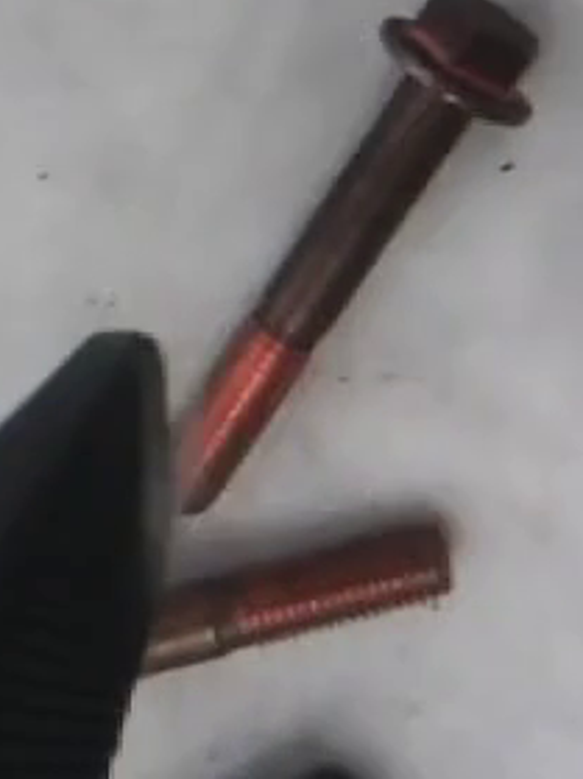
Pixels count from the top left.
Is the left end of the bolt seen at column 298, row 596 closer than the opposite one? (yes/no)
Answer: no
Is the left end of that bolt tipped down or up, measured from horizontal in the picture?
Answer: down
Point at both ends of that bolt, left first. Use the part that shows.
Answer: column 138, row 641 and column 451, row 554
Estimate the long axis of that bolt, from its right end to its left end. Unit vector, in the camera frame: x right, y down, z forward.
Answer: x=-0.93, y=0.25, z=0.25
